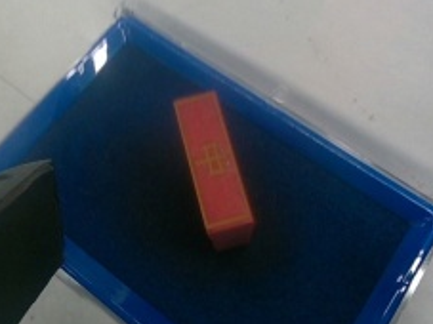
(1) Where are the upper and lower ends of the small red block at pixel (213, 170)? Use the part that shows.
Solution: (193, 95) and (234, 246)
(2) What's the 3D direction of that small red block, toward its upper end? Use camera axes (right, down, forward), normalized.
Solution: x=-0.26, y=-0.91, z=0.32
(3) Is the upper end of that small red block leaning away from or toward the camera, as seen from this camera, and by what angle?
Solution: 18 degrees away from the camera.
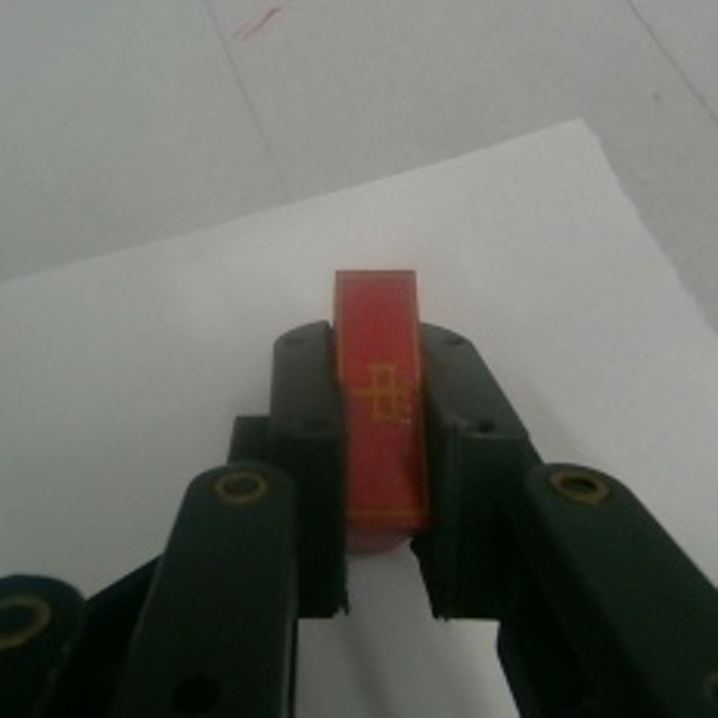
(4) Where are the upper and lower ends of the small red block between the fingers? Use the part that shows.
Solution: (371, 270) and (389, 551)
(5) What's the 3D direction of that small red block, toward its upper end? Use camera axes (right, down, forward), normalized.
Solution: x=-0.04, y=-0.92, z=0.40
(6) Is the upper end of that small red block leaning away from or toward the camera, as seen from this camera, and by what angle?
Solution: 20 degrees away from the camera.
